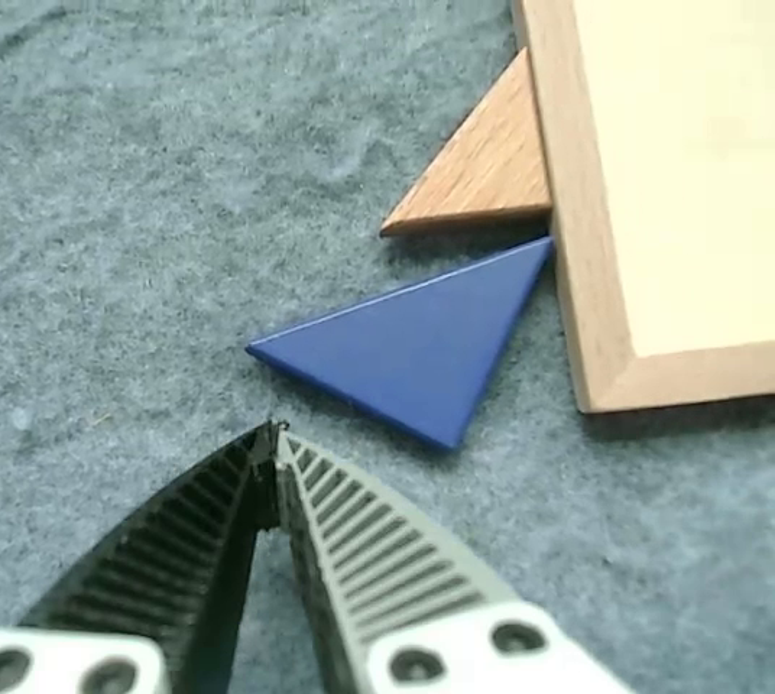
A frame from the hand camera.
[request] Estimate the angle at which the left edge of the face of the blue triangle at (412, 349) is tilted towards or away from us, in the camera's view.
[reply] towards by 3 deg
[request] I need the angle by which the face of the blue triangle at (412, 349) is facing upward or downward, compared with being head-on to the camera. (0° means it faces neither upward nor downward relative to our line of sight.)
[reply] up by 8 deg
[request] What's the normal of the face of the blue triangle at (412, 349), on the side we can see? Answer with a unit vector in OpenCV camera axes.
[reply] (0.01, -0.14, -0.99)
